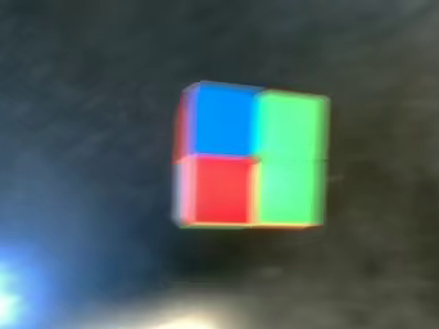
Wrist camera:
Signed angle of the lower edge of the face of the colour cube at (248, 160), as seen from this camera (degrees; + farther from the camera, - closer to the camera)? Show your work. Normal (right, down, forward): (0.14, -0.10, -0.99)
Result: -6
